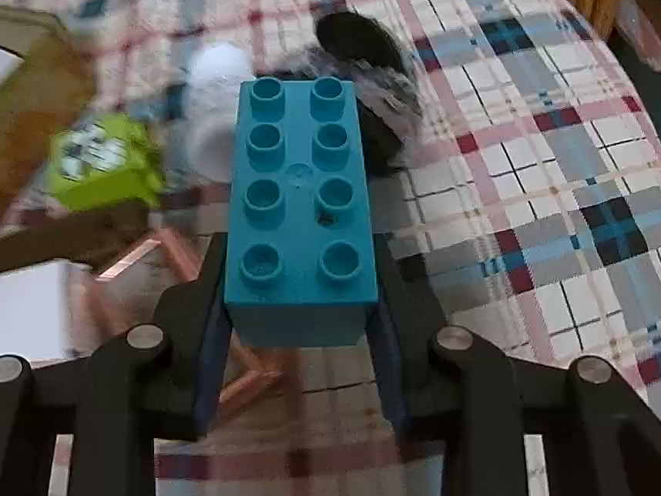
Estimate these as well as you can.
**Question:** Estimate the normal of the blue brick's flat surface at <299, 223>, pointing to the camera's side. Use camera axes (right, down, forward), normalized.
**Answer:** [0.02, -0.39, -0.92]

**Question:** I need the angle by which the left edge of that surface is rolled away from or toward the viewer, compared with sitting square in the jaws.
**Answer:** 3 deg away

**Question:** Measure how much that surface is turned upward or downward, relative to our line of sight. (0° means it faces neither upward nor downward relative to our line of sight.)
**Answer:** 26 deg up

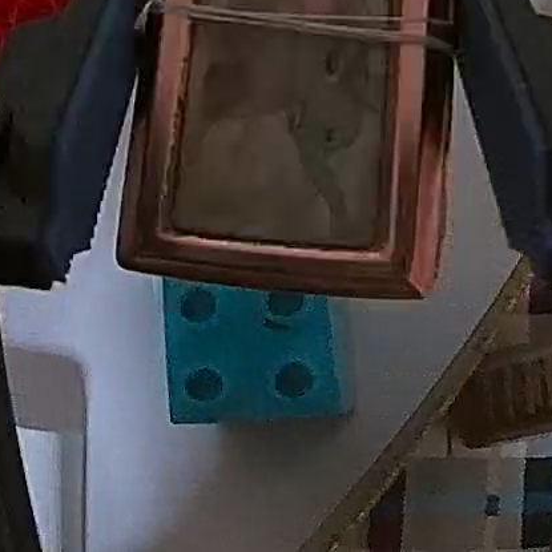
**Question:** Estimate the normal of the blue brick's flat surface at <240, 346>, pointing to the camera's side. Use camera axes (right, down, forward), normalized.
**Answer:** [-0.12, -0.10, -0.99]

